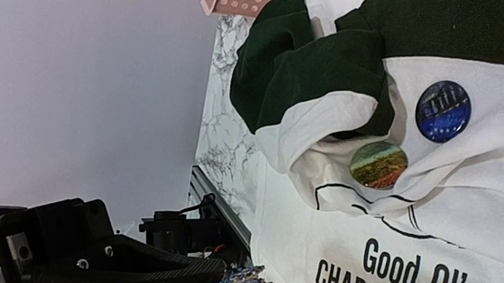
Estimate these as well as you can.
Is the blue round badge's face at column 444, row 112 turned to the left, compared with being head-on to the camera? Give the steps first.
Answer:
Normal (right, down, forward): x=-0.84, y=-0.23, z=-0.49
Result: Yes
